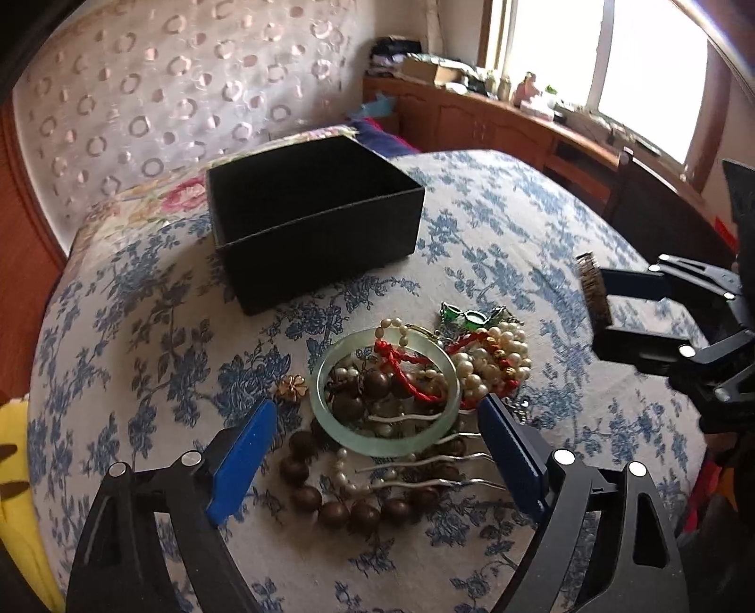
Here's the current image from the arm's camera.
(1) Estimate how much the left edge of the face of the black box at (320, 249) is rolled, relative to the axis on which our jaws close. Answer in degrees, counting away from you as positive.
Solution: -30
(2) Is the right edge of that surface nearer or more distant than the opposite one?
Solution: more distant
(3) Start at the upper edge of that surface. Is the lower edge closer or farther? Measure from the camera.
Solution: farther
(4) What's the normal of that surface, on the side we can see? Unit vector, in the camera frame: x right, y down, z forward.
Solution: x=0.50, y=0.69, z=-0.52
